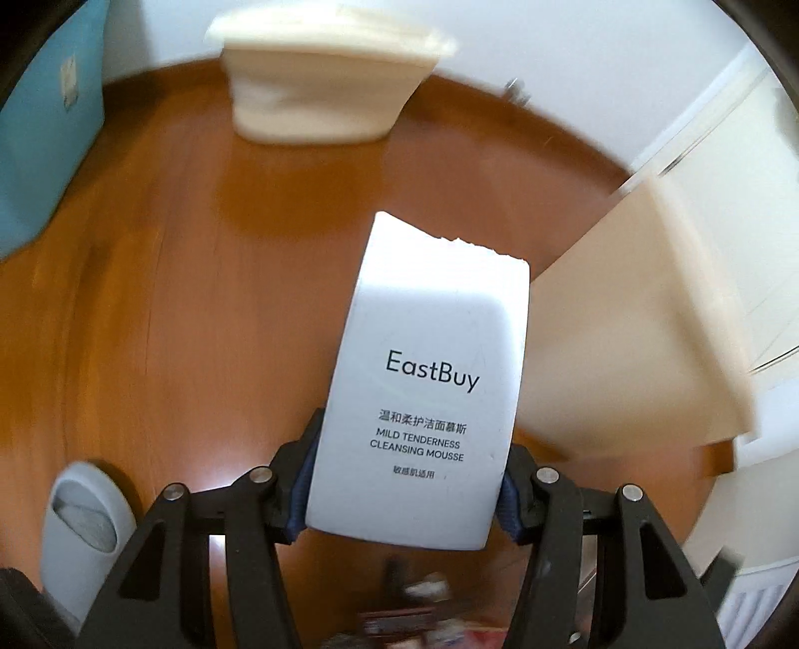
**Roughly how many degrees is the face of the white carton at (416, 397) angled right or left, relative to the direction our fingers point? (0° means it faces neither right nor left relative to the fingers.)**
Right by 4°

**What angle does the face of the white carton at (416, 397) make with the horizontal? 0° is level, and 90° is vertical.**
17°

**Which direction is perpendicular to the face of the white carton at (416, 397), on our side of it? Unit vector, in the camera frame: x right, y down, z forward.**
[0.08, -0.29, -0.95]

